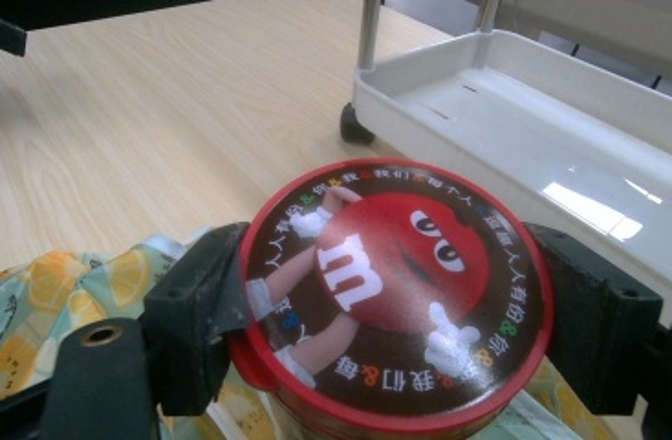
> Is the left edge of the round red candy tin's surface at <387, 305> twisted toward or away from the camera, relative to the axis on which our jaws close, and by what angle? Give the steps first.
Normal (right, down, forward): (0.03, -0.60, -0.80)
Line between the fingertips: (1.00, 0.01, -0.02)
Result: toward by 2°
